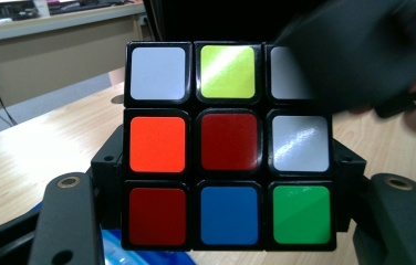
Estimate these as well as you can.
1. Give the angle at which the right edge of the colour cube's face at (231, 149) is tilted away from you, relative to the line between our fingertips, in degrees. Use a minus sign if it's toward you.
-3
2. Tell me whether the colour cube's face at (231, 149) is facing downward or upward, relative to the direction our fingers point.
Upward
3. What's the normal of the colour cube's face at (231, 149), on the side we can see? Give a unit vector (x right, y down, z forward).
(0.02, -0.07, -1.00)
